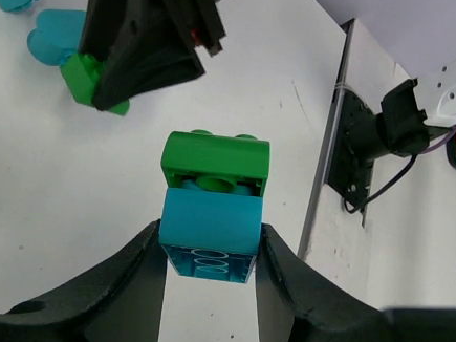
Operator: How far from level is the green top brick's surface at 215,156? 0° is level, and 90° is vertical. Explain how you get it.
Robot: Normal (right, down, forward): [0.04, -0.47, -0.88]
Up: [0.62, -0.29, -0.73]
Result: 36°
